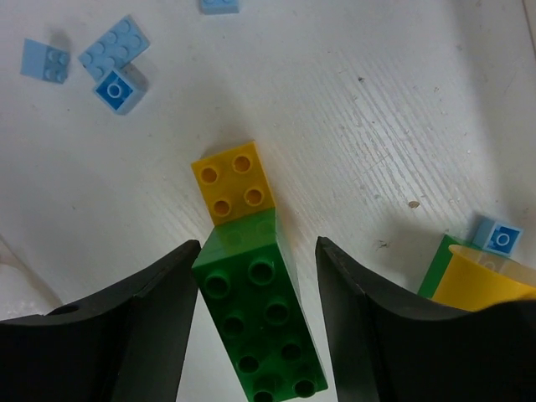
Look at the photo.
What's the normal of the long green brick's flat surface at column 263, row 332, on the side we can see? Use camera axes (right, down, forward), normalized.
(0.01, 0.20, -0.98)
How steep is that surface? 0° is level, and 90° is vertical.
2°
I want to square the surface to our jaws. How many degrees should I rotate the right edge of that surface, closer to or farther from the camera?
Turn it closer to the camera by 1°
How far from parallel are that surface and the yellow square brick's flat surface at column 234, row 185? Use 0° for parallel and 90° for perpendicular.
3°
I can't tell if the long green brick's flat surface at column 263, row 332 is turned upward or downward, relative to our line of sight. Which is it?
Down
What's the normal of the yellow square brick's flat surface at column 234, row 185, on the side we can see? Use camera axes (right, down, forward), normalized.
(-0.02, 0.16, -0.99)
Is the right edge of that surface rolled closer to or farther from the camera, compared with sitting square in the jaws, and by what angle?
Closer by 1°
